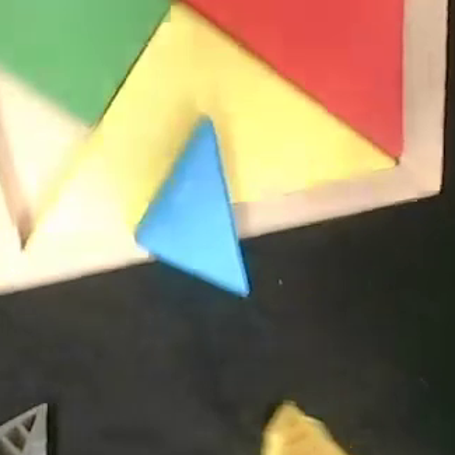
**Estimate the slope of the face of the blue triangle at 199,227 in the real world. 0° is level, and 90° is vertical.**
14°

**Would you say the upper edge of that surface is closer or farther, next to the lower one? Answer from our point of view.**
closer

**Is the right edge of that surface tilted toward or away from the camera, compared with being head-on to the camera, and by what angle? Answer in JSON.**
{"direction": "toward", "degrees": 4}

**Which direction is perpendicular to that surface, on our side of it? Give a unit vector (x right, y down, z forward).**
x=-0.03, y=0.29, z=-0.96

